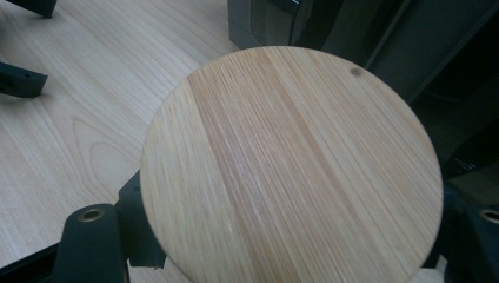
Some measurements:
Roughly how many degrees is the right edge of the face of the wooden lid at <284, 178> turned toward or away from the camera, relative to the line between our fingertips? 1 degree toward
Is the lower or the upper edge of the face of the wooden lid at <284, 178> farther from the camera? upper
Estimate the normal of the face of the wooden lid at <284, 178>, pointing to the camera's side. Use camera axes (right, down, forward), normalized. (0.00, -0.45, -0.89)
